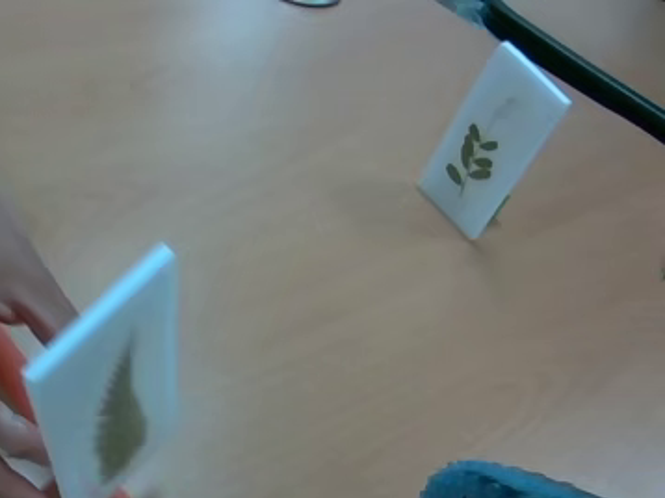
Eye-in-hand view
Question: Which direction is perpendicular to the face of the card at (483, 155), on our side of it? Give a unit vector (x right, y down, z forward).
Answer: x=-0.53, y=-0.25, z=-0.81

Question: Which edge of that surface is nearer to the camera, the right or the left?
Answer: the right edge

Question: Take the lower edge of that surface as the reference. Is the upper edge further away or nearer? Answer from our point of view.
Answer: further away

